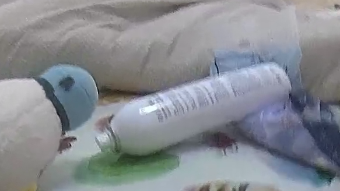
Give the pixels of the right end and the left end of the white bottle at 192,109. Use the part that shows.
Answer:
288,77 and 99,148
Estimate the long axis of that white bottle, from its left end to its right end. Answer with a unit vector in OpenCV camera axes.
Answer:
[0.85, -0.32, 0.41]
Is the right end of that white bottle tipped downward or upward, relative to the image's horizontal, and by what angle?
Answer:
21 deg up.
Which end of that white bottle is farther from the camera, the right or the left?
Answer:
Right.
